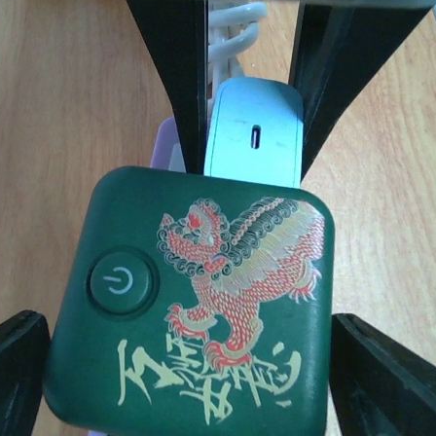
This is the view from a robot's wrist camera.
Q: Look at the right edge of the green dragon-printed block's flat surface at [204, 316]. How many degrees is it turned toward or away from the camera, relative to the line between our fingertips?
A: Toward by 1 degree.
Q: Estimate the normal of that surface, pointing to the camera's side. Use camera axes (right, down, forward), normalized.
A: (0.05, -0.28, -0.96)
